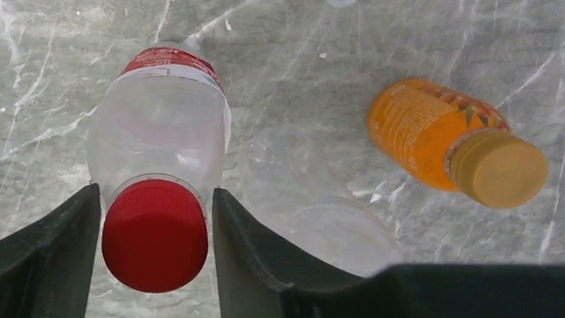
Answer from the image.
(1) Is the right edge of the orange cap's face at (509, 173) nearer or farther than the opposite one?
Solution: farther
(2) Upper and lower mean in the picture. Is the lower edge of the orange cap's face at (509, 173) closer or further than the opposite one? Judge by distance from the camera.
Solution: further
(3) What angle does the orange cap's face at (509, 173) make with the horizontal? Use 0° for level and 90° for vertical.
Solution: 1 deg
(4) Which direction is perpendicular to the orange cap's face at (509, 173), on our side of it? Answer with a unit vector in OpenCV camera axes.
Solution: x=0.19, y=0.35, z=-0.92
